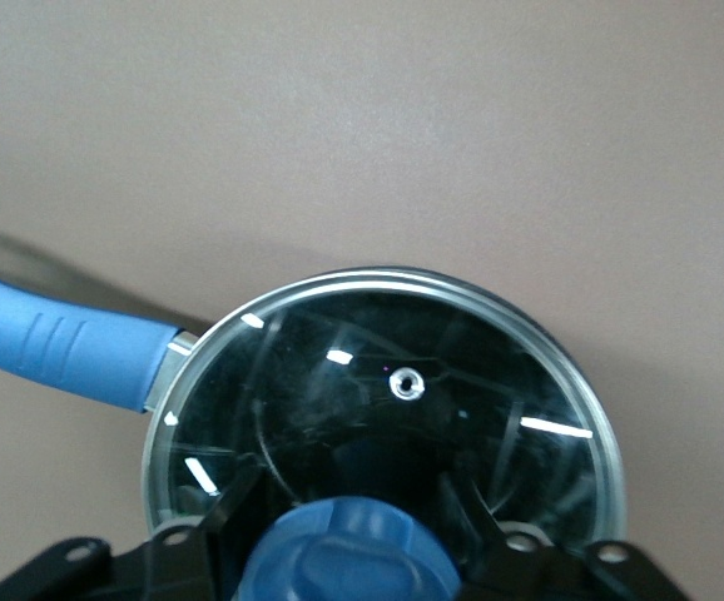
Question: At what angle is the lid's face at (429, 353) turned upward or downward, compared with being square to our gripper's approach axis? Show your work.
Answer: Normal (right, down, forward): [-0.13, 0.06, -0.99]
Fingers: [0.05, -0.08, 1.00]
Result: Upward by 1 deg

